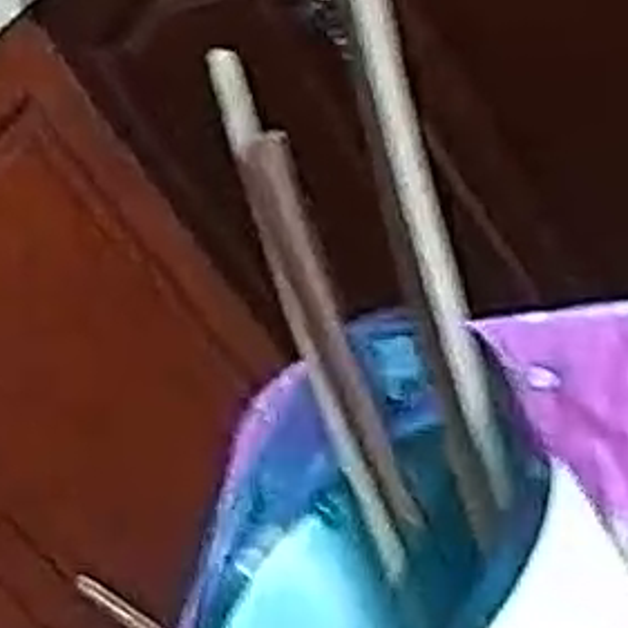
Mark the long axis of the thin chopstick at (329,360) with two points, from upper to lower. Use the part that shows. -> (254,136) and (415,580)
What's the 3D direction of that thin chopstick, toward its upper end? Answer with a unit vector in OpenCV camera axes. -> (-0.36, -0.93, -0.09)
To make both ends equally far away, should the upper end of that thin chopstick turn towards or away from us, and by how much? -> Turn it 7 degrees away from us.
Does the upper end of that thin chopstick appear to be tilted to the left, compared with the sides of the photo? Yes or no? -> Yes.
